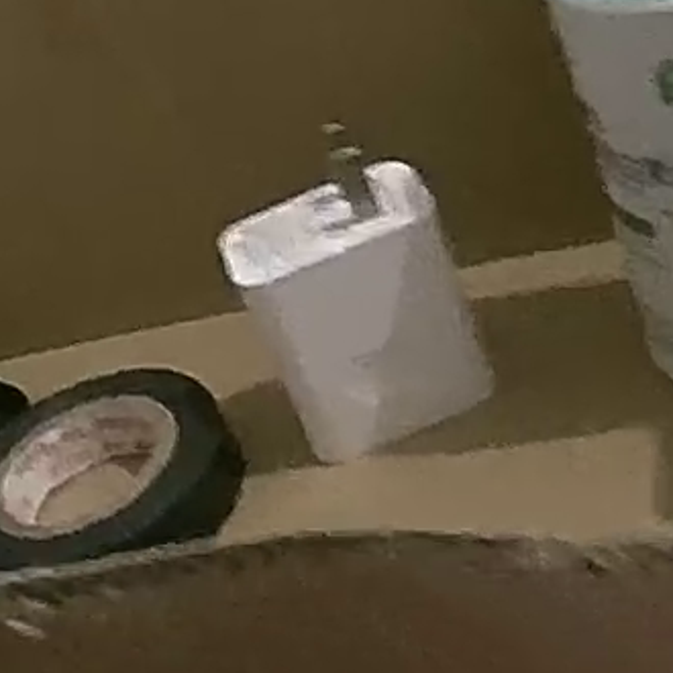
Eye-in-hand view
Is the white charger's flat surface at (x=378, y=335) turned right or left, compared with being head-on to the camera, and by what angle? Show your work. Normal (right, down, forward): (0.22, 0.45, -0.87)
Result: Right by 15°
